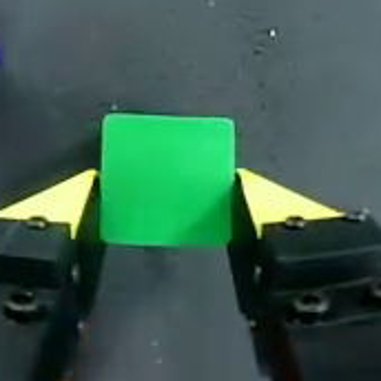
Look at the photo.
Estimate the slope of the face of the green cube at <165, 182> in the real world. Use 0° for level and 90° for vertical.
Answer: 5°.
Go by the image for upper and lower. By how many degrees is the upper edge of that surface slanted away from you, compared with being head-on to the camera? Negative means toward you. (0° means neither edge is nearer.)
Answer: 0
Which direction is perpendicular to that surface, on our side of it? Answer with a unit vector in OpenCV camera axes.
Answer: (0.02, 0.01, -1.00)
